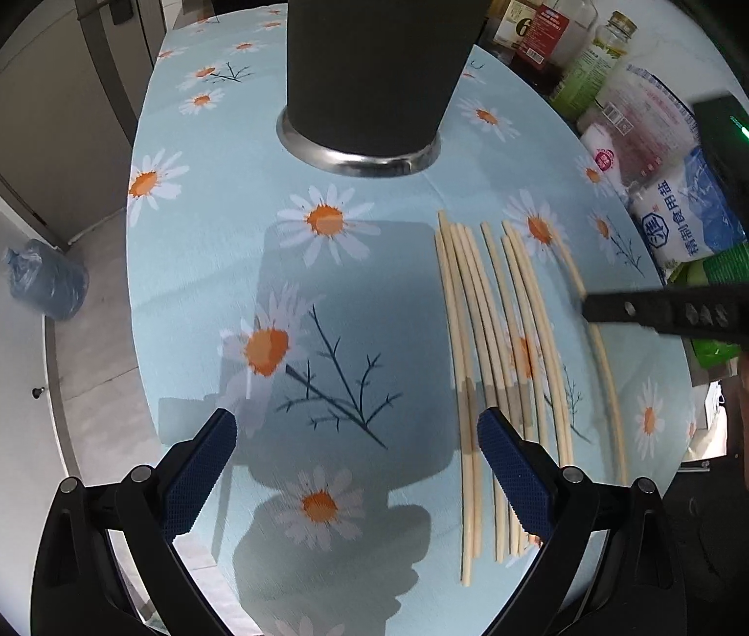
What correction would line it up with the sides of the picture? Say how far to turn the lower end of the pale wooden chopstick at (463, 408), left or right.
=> Turn it left by 5°
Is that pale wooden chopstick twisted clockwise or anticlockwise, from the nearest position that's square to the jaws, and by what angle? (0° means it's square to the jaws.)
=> Anticlockwise by 4°
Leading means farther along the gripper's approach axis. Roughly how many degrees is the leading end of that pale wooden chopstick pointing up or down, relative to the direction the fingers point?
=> Up by 59°
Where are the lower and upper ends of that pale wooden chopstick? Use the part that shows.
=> (465, 586) and (436, 230)
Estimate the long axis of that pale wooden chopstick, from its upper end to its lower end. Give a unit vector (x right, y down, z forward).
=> (0.07, 0.95, -0.30)
